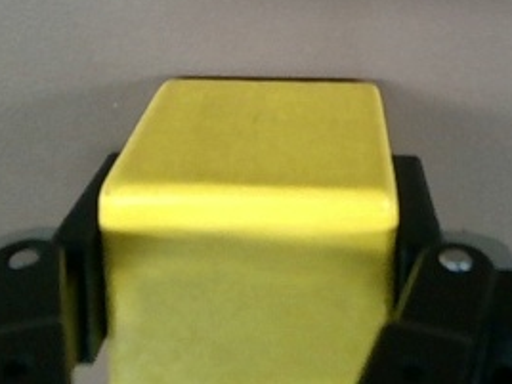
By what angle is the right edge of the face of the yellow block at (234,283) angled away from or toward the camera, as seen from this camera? toward by 7°
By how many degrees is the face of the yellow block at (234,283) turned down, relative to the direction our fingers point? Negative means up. 3
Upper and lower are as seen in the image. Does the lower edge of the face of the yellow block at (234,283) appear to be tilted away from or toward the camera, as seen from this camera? away
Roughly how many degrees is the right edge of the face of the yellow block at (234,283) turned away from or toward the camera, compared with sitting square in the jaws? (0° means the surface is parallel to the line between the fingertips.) toward by 1°
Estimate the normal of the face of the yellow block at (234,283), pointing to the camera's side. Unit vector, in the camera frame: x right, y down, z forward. x=-0.08, y=0.49, z=-0.87
